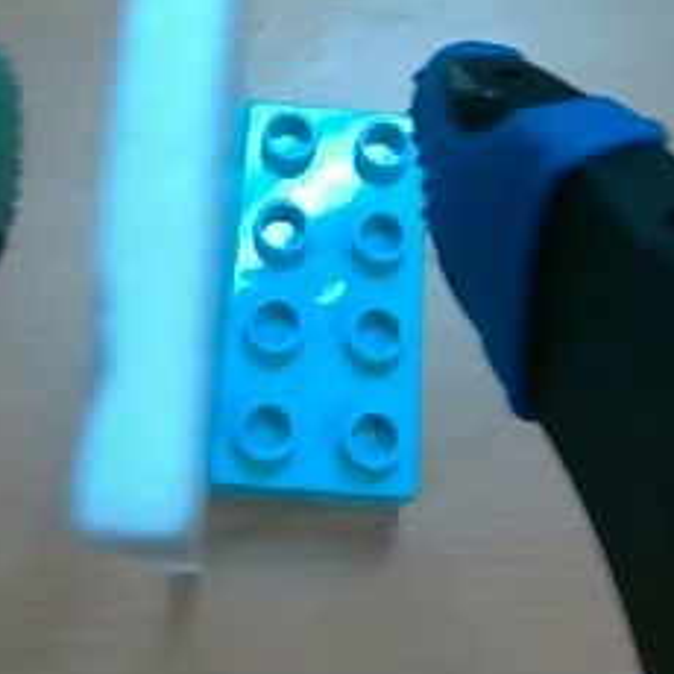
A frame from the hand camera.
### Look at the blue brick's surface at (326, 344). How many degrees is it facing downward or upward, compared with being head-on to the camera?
upward by 10 degrees

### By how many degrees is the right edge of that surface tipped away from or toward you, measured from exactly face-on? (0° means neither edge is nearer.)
away from me by 6 degrees

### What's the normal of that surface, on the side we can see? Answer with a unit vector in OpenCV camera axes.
x=0.11, y=-0.19, z=-0.98

